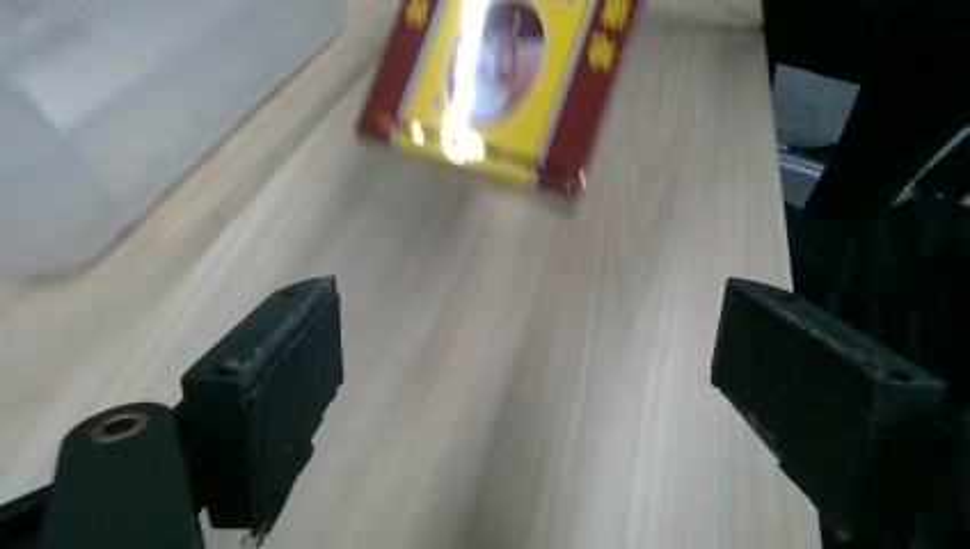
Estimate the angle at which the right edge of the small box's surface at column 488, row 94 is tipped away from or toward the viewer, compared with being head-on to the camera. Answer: Toward by 7 degrees.
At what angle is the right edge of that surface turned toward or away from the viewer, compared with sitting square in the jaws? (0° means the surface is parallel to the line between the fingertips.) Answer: Toward by 7 degrees.
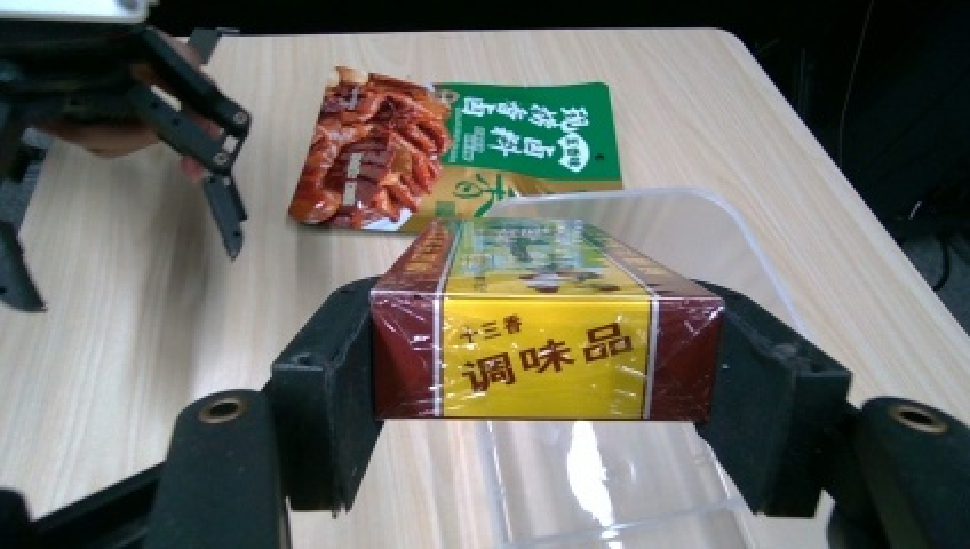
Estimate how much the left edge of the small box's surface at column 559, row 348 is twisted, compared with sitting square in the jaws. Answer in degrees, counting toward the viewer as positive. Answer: 1
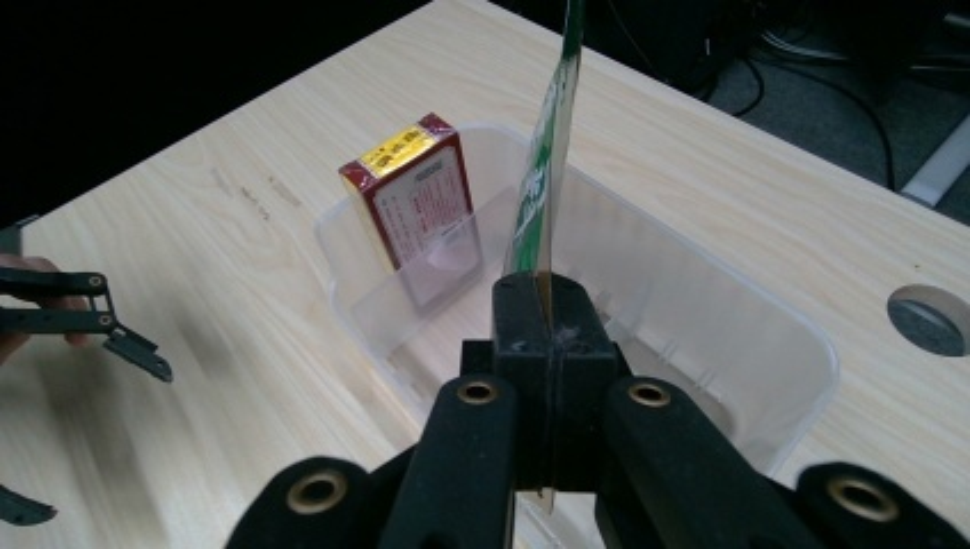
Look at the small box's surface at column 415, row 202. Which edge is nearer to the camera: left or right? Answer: Left.
